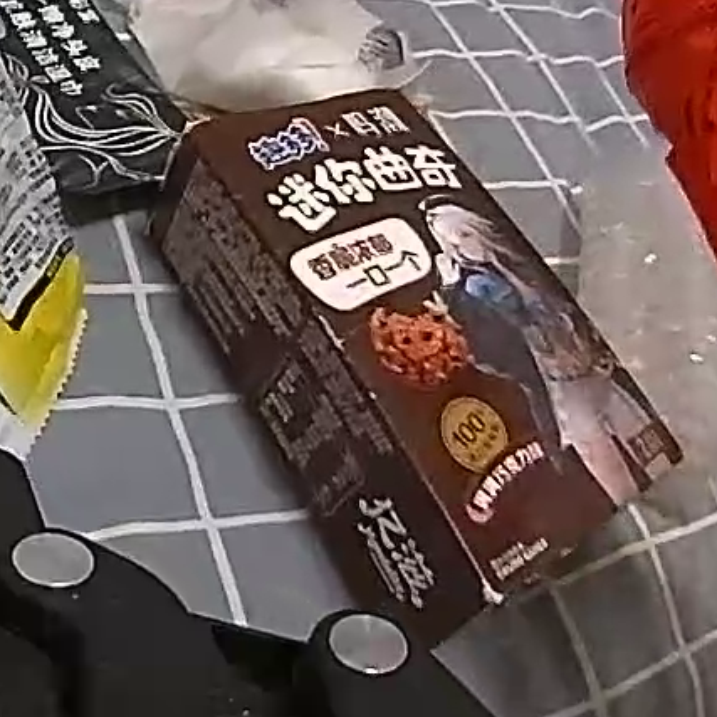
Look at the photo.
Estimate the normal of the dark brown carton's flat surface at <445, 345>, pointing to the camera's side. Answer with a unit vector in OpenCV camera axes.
(0.43, -0.56, -0.71)
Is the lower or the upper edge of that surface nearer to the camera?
Lower.
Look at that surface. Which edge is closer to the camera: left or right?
Left.
